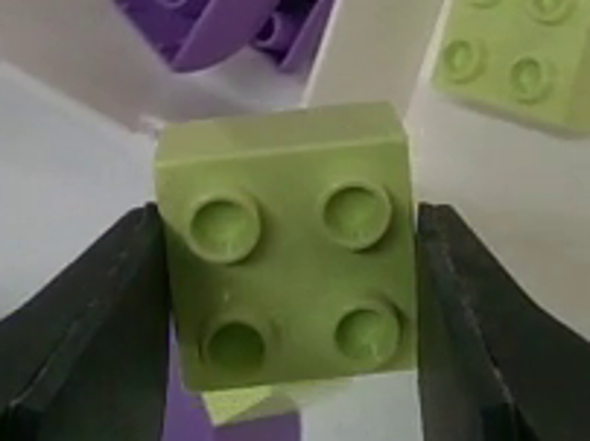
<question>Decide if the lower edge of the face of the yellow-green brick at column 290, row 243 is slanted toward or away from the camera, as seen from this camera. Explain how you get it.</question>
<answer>Normal (right, down, forward): (0.04, 0.40, -0.91)
Result: away</answer>
